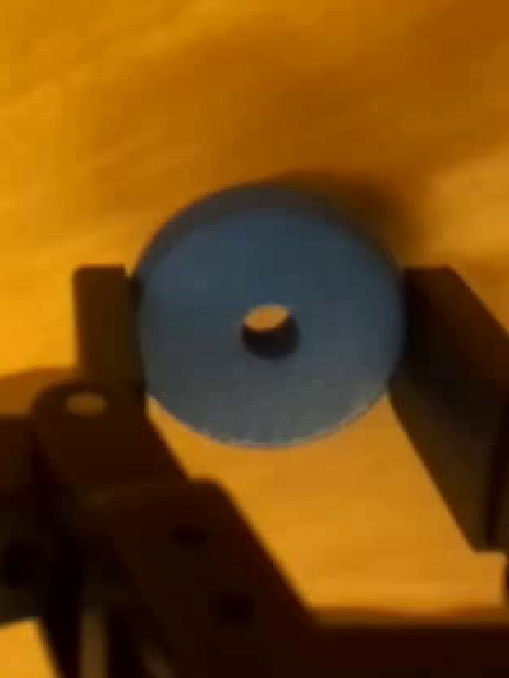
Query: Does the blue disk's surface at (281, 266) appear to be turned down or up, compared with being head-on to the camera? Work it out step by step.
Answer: Normal (right, down, forward): x=0.07, y=0.29, z=-0.95
Result: down
